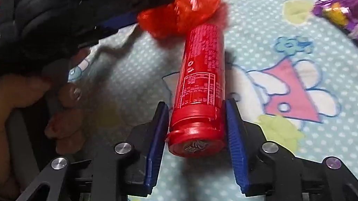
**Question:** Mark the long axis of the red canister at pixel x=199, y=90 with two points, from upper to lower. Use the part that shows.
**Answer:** x=204, y=22 and x=194, y=158

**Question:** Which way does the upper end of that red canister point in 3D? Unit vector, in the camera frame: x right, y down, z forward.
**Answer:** [0.12, -0.79, 0.60]

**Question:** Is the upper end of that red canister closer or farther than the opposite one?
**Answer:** Farther

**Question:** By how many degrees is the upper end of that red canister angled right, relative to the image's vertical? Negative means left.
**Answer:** 4

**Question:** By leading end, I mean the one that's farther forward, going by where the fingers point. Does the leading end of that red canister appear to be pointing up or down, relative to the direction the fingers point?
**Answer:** Up

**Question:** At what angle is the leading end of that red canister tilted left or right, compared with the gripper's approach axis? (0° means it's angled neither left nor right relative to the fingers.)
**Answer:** Right by 5°

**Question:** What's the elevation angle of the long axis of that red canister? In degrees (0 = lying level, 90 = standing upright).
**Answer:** 8°

